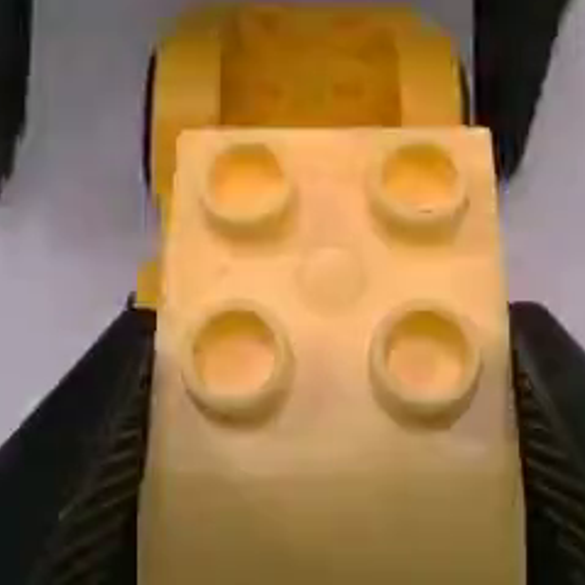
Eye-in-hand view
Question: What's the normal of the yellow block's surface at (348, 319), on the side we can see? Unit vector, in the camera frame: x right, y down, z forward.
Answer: (-0.06, -0.29, -0.95)

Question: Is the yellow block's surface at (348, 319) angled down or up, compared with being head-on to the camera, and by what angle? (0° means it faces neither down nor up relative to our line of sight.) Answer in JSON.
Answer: {"direction": "up", "degrees": 16}

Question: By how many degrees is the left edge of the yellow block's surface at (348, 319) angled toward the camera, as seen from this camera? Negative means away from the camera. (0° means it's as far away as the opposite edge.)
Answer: 0

